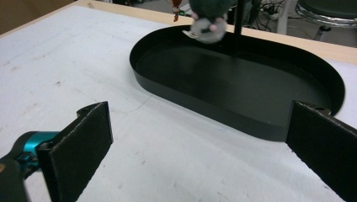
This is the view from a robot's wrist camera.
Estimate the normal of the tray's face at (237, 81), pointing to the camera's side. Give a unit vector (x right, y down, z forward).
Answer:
[-0.10, -0.65, -0.75]
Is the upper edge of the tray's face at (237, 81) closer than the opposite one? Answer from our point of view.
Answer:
no
